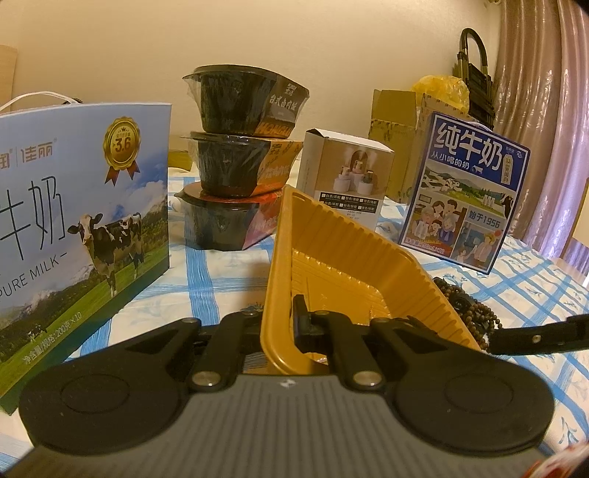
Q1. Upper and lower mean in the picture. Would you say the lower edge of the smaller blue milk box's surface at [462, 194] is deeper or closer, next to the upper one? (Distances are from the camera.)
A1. deeper

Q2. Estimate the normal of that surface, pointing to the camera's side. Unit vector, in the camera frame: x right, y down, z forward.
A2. x=-0.37, y=0.31, z=-0.88

